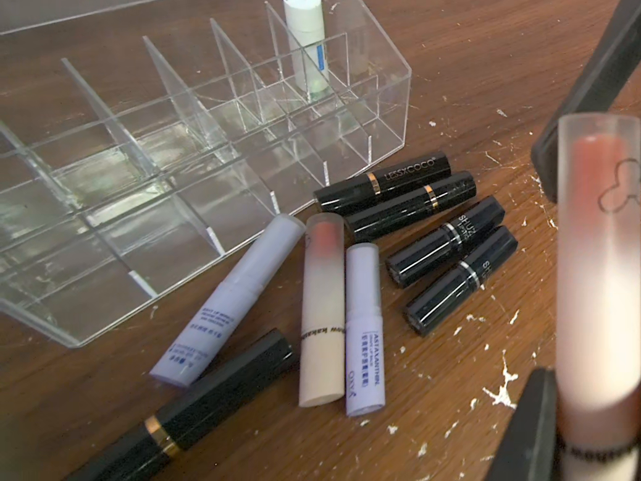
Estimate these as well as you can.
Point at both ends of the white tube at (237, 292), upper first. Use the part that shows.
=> (293, 217) and (168, 383)
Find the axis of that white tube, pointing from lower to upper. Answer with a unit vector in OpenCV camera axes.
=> x=0.48, y=-0.80, z=0.37
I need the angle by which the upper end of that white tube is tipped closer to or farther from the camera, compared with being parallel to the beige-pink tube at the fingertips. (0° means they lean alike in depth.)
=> 21° farther from the camera
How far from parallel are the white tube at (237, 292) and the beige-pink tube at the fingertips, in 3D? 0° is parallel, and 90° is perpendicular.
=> 37°
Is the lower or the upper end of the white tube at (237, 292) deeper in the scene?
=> the upper end
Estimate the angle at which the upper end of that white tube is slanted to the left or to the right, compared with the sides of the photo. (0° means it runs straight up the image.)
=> 37° to the right
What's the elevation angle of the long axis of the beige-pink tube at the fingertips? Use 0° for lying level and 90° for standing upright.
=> 27°
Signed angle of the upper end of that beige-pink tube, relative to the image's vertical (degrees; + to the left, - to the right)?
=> 1
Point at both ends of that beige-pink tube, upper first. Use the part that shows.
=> (595, 113) and (599, 480)
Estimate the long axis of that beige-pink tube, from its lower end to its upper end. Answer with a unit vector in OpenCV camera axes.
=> x=0.04, y=-1.00, z=-0.03
